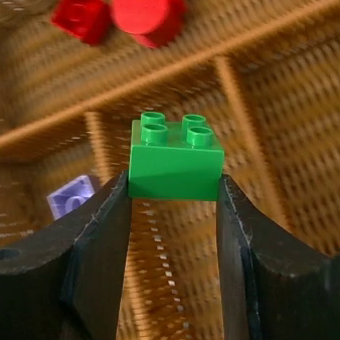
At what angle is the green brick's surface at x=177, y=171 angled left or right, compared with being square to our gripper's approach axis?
Right by 7 deg

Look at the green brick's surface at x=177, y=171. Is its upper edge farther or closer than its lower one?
Closer

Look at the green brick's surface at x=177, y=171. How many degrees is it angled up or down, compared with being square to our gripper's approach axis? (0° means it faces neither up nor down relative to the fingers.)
Up by 35 deg

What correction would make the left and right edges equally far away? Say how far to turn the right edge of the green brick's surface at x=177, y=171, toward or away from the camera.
Turn it toward the camera by 4 deg

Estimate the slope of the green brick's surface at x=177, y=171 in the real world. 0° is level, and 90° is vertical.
31 deg

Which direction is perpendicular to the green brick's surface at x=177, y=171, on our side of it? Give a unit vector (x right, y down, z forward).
x=0.04, y=0.34, z=-0.94

